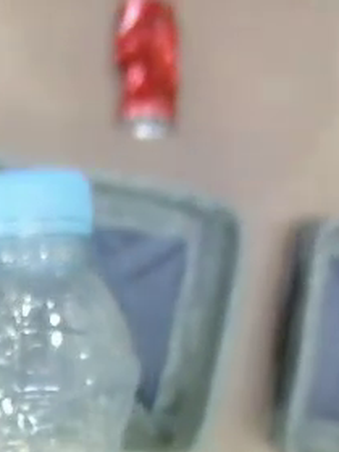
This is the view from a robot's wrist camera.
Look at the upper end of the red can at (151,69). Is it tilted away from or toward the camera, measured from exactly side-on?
Away.
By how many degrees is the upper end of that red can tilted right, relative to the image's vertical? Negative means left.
-1
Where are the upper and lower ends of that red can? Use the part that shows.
(148,0) and (151,138)
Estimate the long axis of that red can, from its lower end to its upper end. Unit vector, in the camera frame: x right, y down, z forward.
(0.04, -0.99, 0.13)
